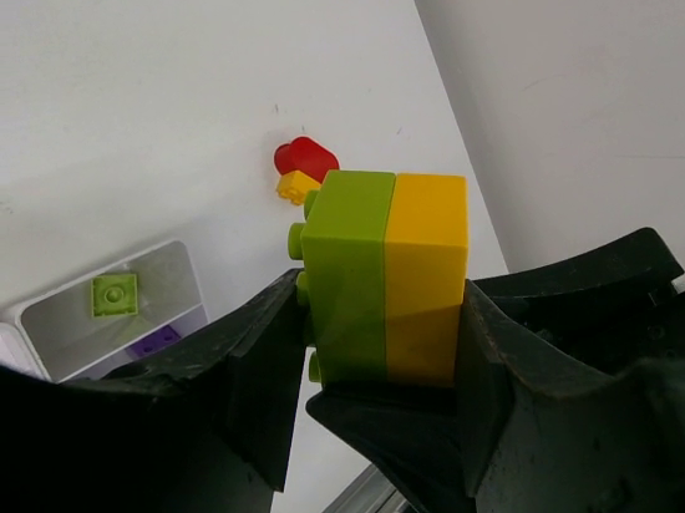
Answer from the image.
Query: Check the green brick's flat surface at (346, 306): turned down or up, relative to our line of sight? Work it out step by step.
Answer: Normal (right, down, forward): x=-0.19, y=0.61, z=-0.77
Result: Down
